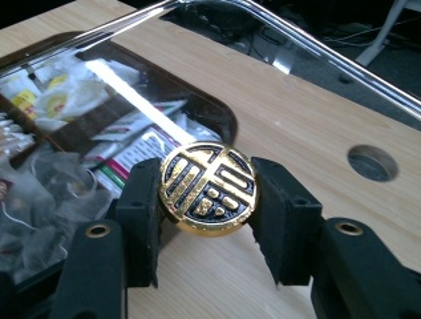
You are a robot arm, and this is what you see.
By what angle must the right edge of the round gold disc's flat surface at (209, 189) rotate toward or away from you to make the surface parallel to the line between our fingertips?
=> turn it away from me by 5°
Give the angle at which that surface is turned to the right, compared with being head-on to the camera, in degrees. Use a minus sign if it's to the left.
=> 1
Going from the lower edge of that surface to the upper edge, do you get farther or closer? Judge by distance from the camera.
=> farther
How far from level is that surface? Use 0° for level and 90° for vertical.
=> 9°
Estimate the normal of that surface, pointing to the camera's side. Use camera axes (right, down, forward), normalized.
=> (0.01, -0.52, -0.85)
